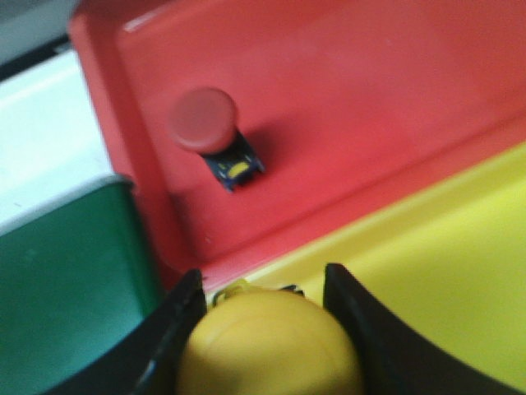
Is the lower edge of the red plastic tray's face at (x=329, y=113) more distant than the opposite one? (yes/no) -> No
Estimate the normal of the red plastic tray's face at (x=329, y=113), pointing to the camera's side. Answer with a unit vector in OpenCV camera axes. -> [-0.19, -0.31, -0.93]
